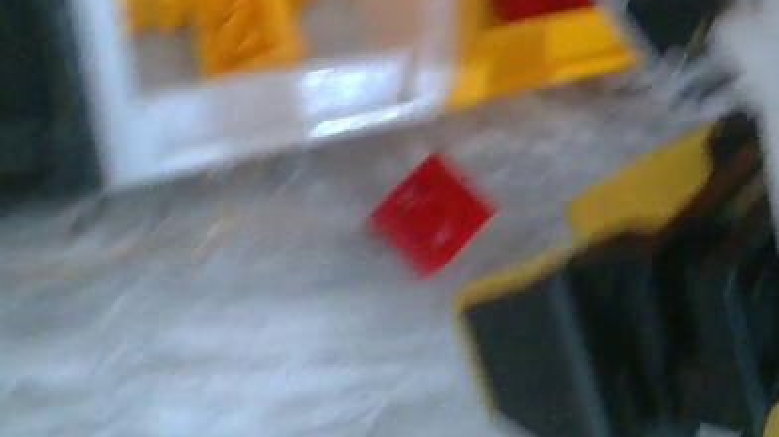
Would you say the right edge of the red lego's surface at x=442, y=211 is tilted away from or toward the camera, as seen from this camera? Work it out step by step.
Normal (right, down, forward): x=0.27, y=-0.15, z=-0.95
Result: Away
